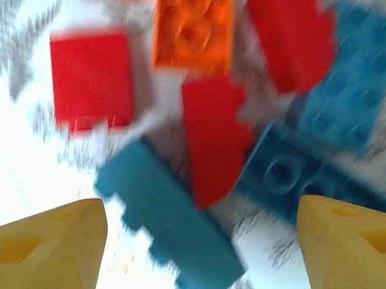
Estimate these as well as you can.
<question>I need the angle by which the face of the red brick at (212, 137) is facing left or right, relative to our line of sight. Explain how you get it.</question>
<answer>Normal (right, down, forward): (0.06, 0.07, -1.00)
Result: 7 deg right</answer>
